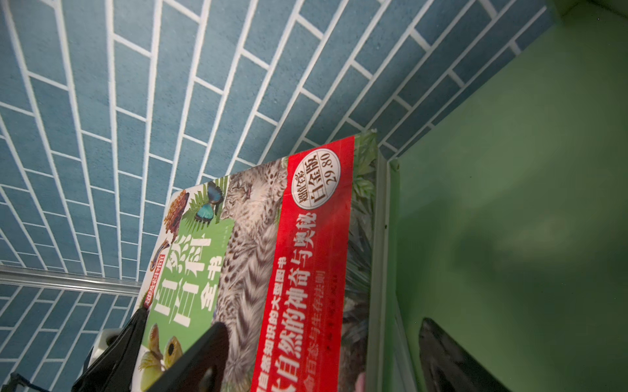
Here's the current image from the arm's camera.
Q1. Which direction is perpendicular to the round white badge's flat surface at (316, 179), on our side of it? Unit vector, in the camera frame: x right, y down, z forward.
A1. [-0.62, -0.38, -0.69]

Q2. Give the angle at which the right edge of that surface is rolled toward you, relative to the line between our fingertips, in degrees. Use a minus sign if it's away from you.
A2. 38

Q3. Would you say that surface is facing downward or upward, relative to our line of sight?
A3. upward

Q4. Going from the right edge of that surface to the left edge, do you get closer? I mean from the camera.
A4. no

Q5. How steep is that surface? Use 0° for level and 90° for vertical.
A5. 18°

